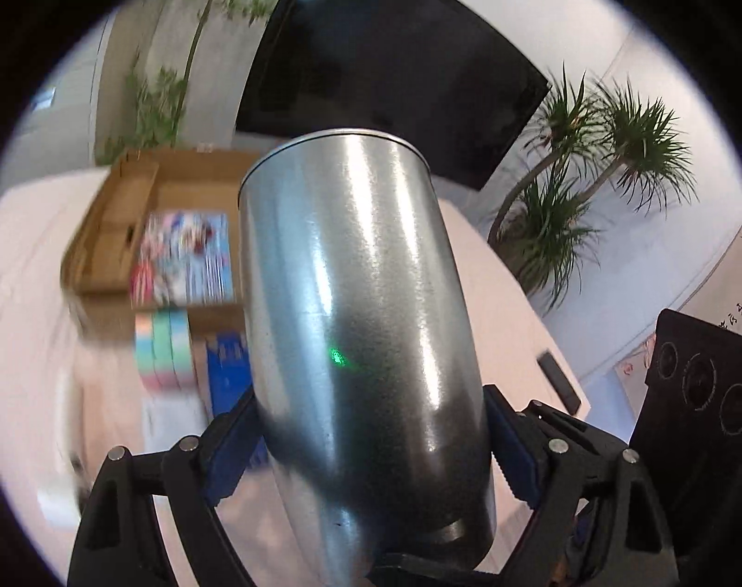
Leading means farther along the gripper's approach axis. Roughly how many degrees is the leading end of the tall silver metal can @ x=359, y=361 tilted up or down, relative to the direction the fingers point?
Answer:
up by 63°
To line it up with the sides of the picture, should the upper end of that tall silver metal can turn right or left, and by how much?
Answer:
turn it right by 11°
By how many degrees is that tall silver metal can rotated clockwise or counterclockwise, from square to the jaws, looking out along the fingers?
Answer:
counterclockwise by 13°
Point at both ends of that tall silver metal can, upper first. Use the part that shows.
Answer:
x=321, y=131 and x=409, y=584
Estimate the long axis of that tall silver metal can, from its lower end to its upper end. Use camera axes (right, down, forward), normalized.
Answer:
[-0.19, -0.96, 0.22]
